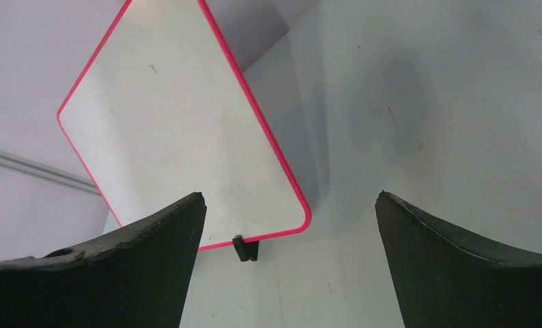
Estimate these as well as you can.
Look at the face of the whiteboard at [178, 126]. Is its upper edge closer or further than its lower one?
Closer

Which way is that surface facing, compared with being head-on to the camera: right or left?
Left

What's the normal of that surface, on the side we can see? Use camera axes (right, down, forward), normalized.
x=-0.56, y=0.39, z=-0.74

